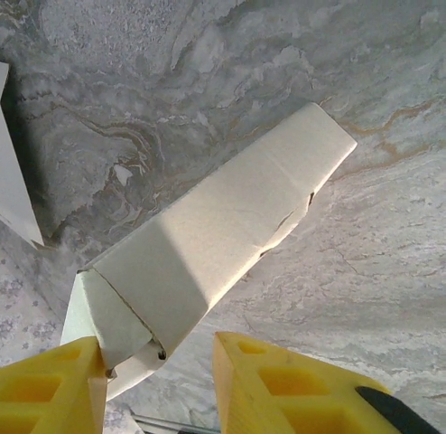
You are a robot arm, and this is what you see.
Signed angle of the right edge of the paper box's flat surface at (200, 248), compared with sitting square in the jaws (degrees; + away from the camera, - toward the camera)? 14
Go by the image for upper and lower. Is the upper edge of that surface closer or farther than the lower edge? farther
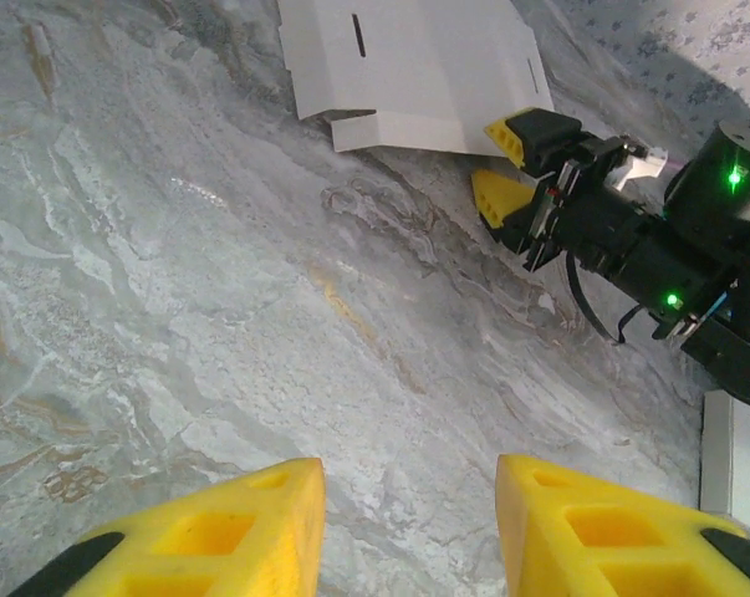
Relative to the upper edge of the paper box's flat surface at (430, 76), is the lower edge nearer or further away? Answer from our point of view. nearer
